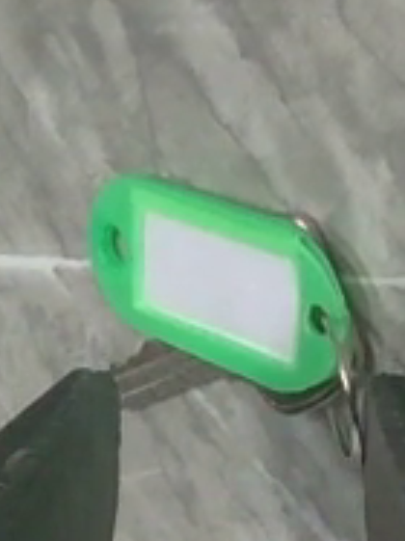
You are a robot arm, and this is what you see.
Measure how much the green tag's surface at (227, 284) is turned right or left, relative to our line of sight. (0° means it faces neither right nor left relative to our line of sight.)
Left by 47°.
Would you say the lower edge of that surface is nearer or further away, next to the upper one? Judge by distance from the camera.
Further away.
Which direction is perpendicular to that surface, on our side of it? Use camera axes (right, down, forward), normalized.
[-0.73, 0.20, -0.65]
